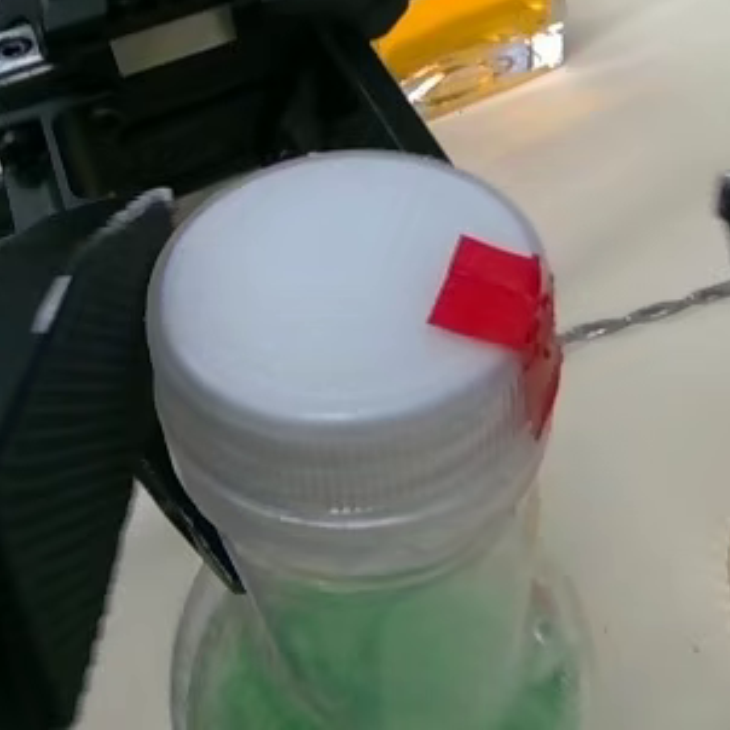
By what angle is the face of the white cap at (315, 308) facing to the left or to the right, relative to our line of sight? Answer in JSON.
{"direction": "left", "degrees": 8}
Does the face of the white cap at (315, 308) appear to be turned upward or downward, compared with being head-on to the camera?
up
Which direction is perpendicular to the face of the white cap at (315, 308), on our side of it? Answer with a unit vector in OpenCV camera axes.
x=-0.06, y=-0.60, z=-0.80
